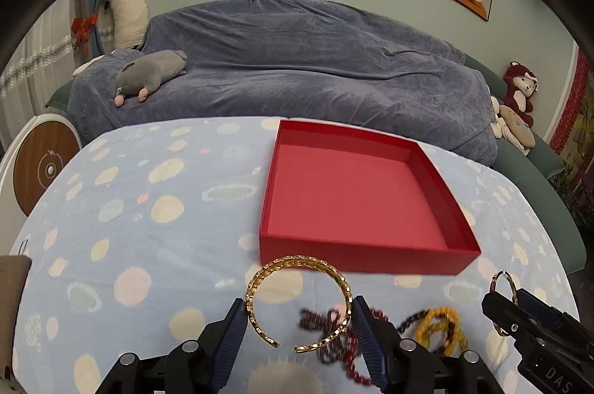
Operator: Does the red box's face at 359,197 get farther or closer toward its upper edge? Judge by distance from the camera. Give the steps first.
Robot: Normal (right, down, forward): (0.09, -0.73, -0.67)
Result: farther
